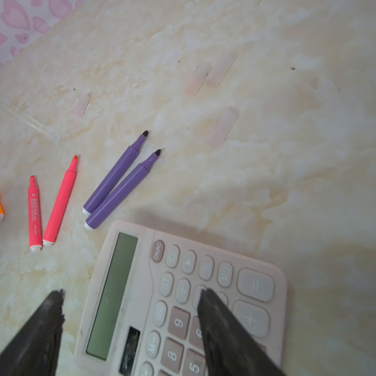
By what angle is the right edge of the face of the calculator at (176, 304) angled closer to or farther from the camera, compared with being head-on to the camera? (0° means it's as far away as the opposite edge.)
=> 14 degrees closer
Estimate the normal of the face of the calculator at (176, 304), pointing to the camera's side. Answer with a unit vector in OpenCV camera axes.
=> (-0.19, -0.30, -0.93)
